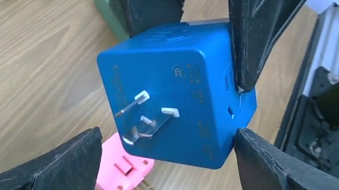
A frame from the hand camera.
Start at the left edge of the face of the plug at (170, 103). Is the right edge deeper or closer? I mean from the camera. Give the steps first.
Normal (right, down, forward): [-0.50, 0.39, -0.78]
Result: closer

